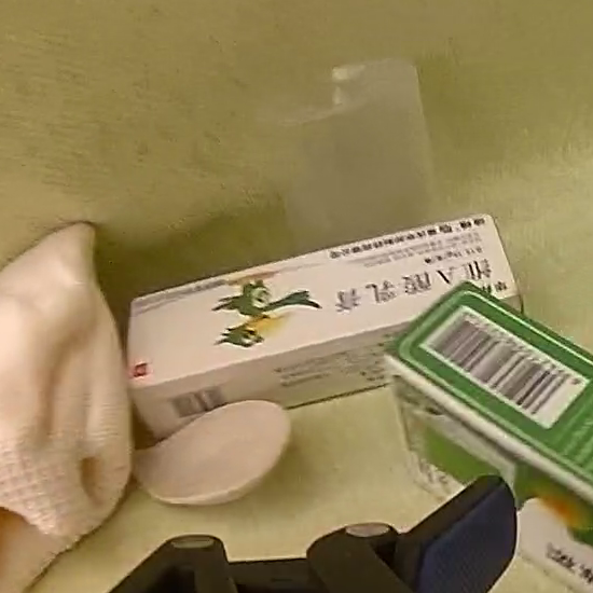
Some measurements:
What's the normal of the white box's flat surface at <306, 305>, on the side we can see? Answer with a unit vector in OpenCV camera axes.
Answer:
x=-0.26, y=-0.65, z=-0.72
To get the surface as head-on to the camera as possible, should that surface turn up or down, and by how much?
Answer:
Turn it 41° down
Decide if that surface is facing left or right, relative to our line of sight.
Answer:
Left
